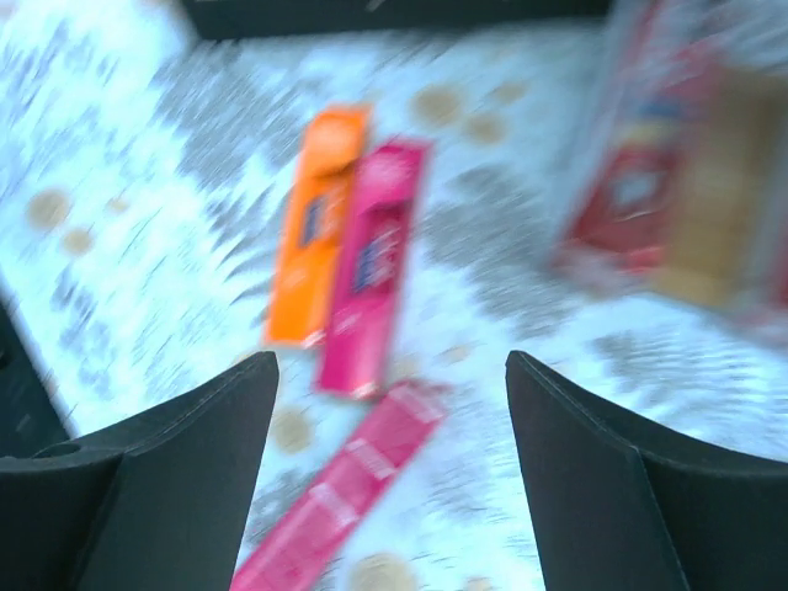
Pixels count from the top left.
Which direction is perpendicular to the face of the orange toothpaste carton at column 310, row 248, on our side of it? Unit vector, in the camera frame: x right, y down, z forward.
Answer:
(-0.12, -0.34, -0.93)
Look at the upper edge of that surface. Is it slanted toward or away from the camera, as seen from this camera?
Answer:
away from the camera
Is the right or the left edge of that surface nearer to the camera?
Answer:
the right edge
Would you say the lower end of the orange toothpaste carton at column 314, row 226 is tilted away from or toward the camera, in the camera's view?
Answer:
toward the camera
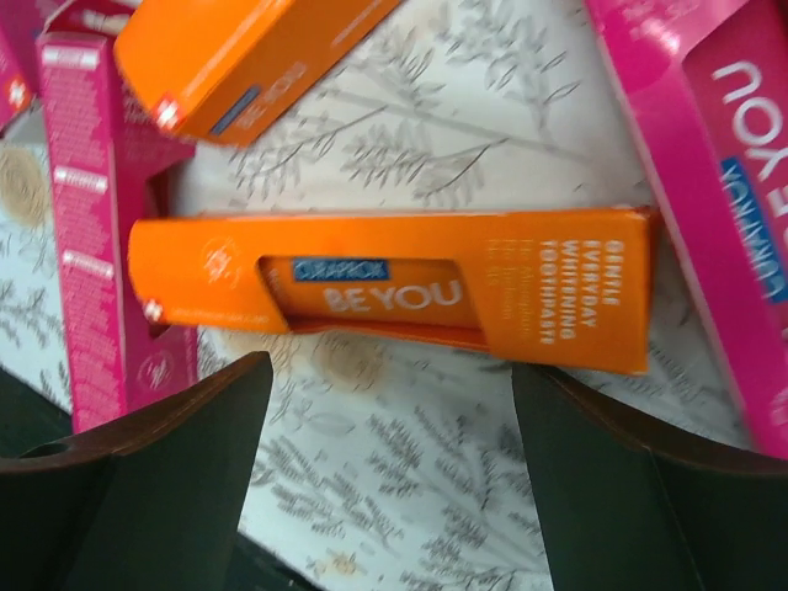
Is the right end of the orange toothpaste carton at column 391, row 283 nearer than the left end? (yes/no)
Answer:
yes
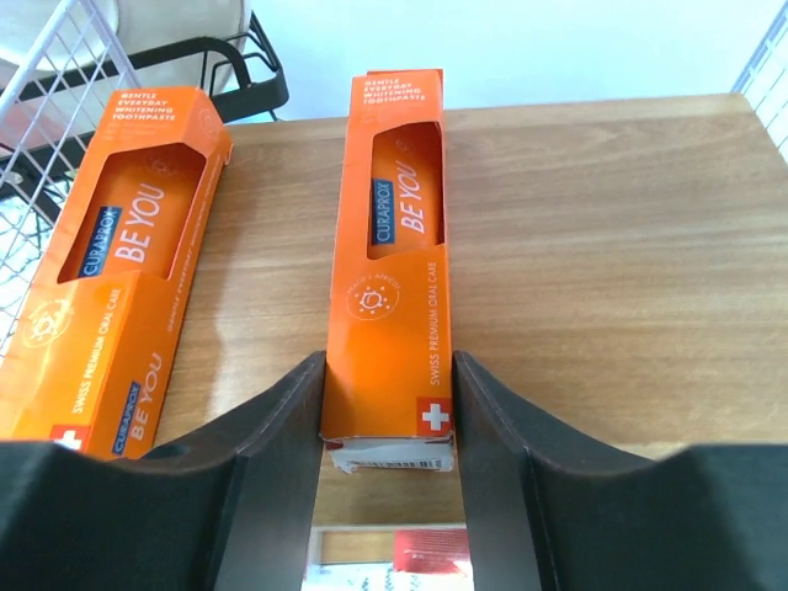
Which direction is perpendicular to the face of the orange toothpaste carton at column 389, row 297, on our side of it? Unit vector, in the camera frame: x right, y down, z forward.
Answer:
(-0.07, -0.54, -0.84)
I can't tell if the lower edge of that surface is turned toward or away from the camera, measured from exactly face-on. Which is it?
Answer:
toward the camera
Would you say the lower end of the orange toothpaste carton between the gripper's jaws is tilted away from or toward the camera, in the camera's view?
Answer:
toward the camera
